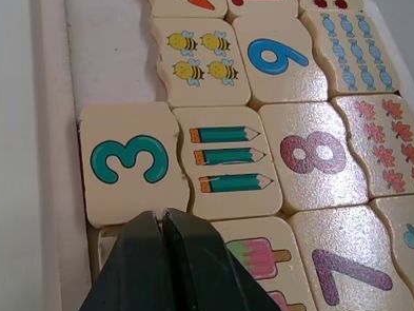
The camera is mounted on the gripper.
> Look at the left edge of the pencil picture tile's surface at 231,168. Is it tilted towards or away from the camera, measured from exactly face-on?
Towards the camera.
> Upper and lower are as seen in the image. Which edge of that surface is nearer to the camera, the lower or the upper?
The lower edge.
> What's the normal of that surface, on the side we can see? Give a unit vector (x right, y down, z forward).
(0.30, -0.45, -0.84)
